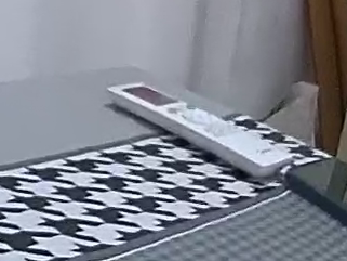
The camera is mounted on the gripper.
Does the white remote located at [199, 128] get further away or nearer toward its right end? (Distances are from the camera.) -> nearer
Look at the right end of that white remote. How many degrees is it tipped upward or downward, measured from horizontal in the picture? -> 26° down
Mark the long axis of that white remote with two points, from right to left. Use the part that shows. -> [288, 174] and [109, 85]
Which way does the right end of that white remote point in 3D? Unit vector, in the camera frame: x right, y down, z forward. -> x=0.74, y=0.35, z=-0.57
